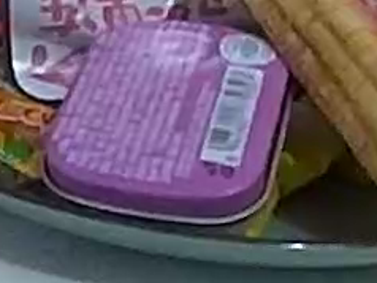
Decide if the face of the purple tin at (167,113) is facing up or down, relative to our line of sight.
Up

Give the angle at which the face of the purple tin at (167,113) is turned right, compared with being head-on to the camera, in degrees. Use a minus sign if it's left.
-2

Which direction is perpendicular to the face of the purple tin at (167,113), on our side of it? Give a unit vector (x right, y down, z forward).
[0.00, -0.70, -0.71]

